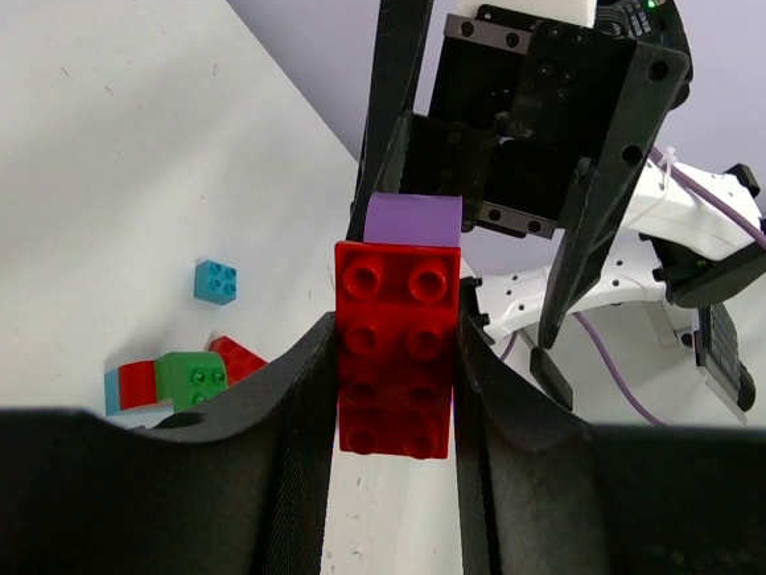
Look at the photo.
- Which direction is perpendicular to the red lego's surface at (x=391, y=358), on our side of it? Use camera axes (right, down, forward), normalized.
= x=-0.08, y=0.33, z=-0.94
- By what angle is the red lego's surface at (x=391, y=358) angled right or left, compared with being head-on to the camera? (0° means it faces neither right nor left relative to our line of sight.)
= Left by 4°.
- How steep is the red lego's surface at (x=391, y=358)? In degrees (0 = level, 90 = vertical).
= 70°.
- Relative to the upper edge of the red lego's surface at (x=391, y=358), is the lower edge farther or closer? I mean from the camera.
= Farther.
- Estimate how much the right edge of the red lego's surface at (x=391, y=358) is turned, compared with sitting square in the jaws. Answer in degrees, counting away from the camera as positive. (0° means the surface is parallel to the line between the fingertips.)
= 0
